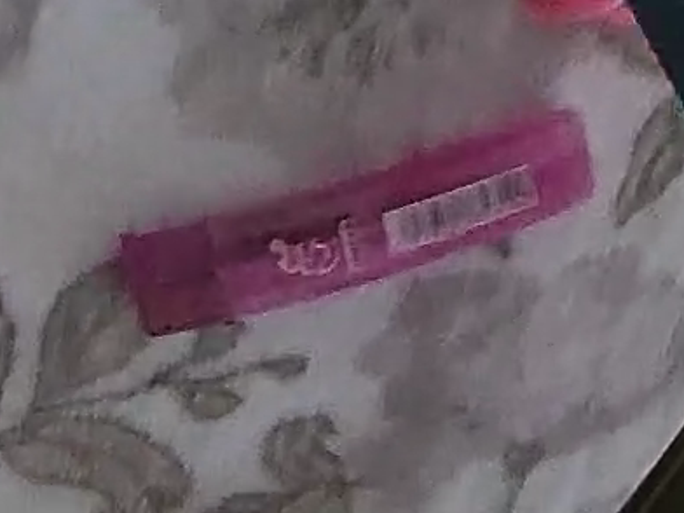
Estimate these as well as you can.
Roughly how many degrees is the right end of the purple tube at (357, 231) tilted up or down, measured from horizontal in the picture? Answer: up by 18°
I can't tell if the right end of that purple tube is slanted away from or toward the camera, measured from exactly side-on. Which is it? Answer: away from the camera
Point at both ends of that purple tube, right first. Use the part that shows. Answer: (588, 142) and (116, 294)
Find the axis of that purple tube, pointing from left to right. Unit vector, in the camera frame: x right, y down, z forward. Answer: (0.94, -0.30, 0.16)
